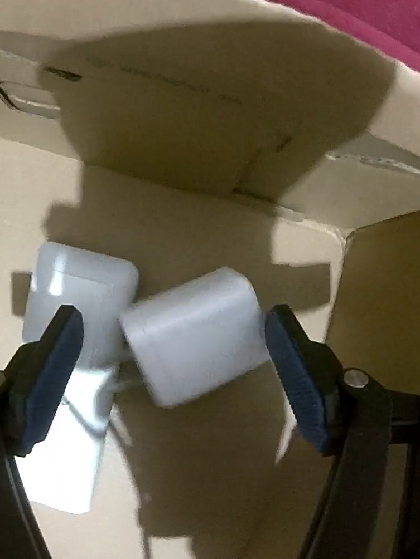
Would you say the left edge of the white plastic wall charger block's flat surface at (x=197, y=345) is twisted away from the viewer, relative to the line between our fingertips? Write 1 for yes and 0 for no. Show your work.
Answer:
Normal (right, down, forward): [0.31, 0.13, -0.94]
Line between the fingertips: [0.99, -0.01, 0.10]
Result: 0
